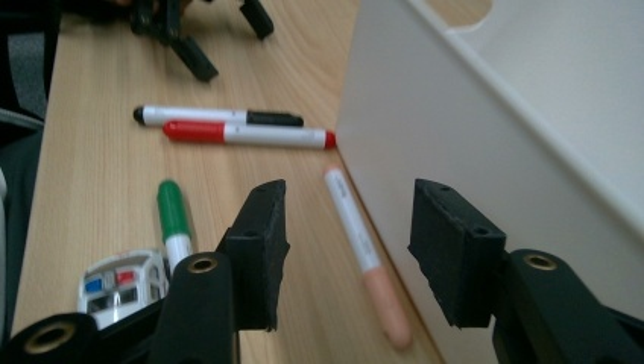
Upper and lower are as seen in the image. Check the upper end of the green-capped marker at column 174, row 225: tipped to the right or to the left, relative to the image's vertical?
left

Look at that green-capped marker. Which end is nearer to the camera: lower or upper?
lower

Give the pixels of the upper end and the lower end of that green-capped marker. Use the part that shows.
column 166, row 180 and column 182, row 271

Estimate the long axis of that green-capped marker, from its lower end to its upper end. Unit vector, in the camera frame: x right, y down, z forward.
[-0.37, -0.79, 0.49]

